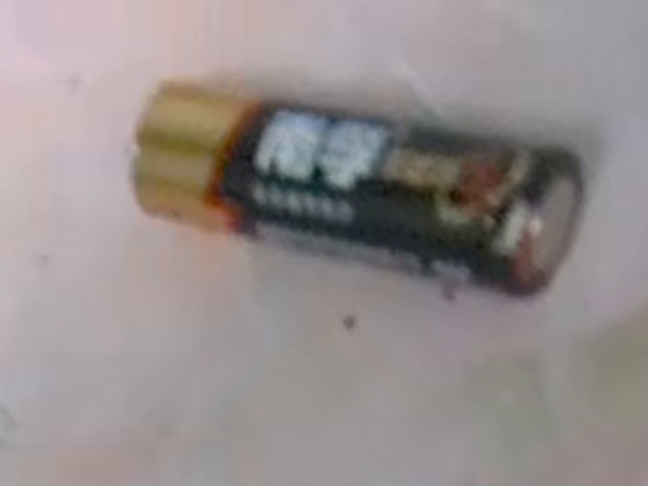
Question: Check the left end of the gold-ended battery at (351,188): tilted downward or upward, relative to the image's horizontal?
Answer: upward

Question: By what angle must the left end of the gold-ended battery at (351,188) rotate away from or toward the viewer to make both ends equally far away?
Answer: turn it toward the viewer by 30 deg

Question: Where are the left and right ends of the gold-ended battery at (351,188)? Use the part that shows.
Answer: (135,142) and (573,237)

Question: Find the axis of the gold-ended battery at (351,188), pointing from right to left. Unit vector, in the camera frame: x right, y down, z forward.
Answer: x=-0.84, y=-0.22, z=0.50

